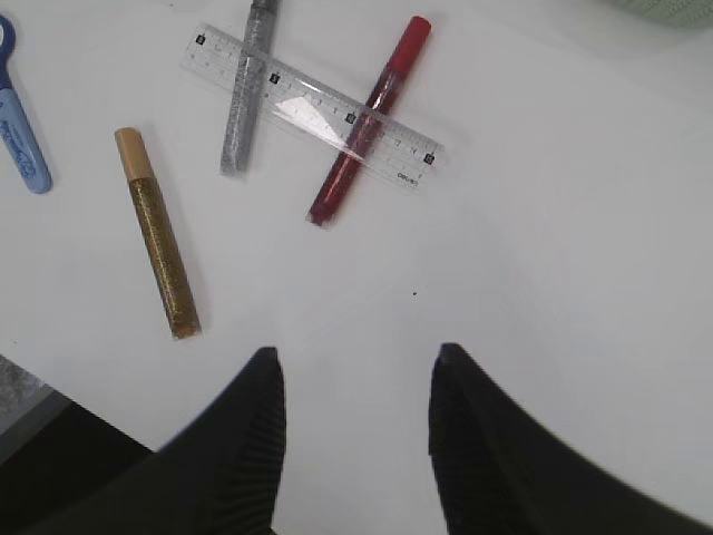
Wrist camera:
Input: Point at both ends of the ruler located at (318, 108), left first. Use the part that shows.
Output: (192, 36) and (432, 174)
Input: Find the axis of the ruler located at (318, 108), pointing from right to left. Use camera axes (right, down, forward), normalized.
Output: [-0.85, -0.51, 0.10]
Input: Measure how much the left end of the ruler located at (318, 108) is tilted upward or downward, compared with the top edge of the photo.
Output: 30 degrees upward
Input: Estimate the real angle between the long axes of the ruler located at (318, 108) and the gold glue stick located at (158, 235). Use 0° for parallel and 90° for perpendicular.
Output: 41 degrees
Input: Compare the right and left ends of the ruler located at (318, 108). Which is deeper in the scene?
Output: the left end
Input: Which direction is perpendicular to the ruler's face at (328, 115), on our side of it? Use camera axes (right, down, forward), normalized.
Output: [-0.16, 0.07, -0.99]
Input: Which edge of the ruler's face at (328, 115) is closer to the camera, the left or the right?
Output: the right edge
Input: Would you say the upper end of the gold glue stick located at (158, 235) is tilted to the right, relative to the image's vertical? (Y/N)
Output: N
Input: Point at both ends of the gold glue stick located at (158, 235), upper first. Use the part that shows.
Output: (125, 128) and (188, 337)
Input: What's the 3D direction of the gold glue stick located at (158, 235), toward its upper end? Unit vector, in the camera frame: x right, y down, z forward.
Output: [-0.31, -0.95, 0.04]
